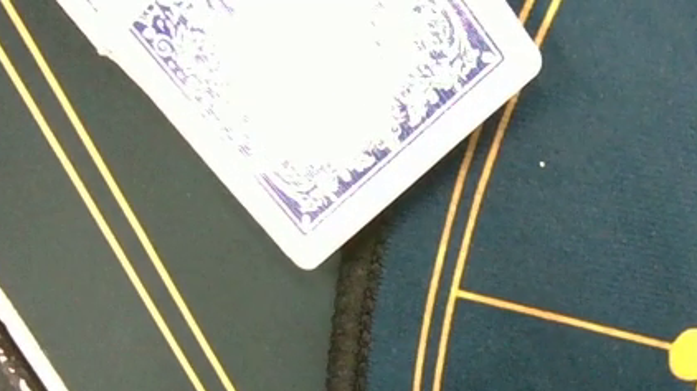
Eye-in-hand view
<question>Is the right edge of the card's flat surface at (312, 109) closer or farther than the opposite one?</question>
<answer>Closer.</answer>
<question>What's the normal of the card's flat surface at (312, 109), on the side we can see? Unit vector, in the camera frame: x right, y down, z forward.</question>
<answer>[-0.27, 0.10, -0.96]</answer>
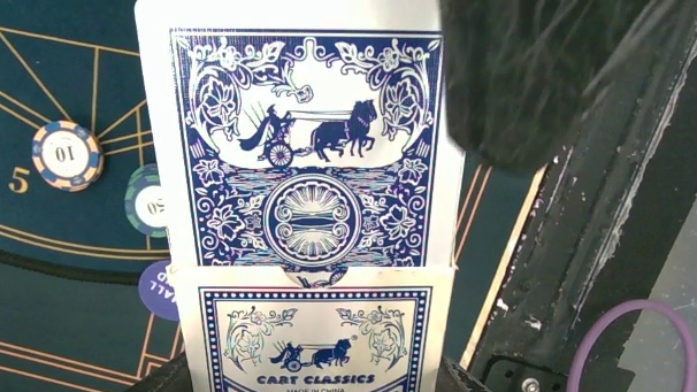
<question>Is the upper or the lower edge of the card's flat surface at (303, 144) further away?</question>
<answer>The lower edge.</answer>
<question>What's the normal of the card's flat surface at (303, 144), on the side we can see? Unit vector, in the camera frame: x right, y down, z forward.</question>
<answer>[0.06, 0.26, -0.96]</answer>
